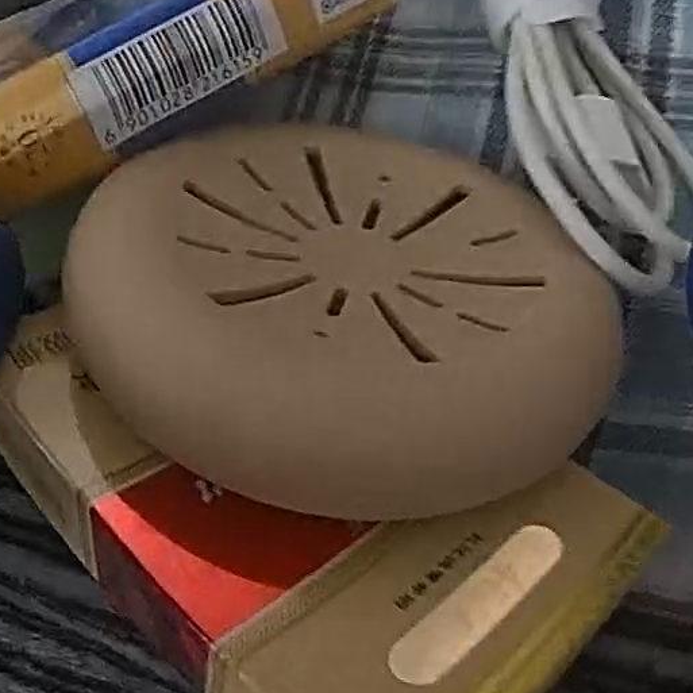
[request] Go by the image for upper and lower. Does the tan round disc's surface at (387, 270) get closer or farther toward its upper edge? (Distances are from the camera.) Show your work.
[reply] Normal (right, down, forward): [0.16, -0.67, -0.72]
Result: farther
